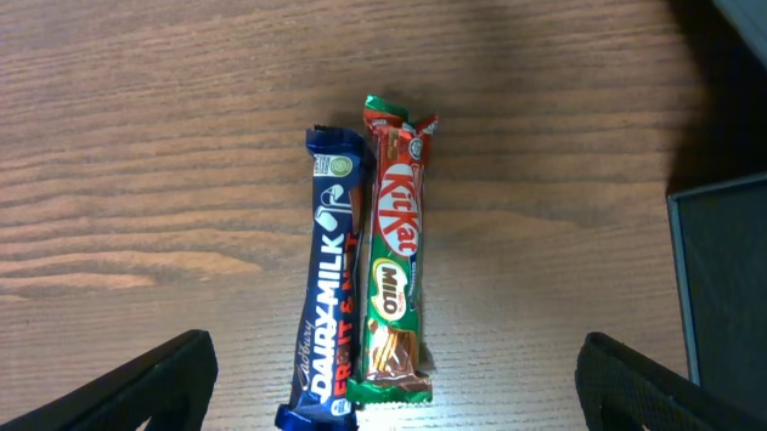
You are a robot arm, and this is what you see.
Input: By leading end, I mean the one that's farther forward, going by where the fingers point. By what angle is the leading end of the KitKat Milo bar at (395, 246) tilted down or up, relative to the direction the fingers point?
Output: 61° up
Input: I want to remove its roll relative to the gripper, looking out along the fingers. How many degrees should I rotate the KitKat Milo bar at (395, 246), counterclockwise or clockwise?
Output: turn it 3° counterclockwise
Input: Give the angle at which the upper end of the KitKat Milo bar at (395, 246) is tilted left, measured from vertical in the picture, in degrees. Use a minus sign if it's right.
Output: -3
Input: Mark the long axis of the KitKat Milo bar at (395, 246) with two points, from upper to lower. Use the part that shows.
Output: (404, 97) and (386, 404)
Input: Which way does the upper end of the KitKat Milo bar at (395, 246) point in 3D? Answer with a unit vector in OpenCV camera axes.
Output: (0.06, -1.00, 0.05)
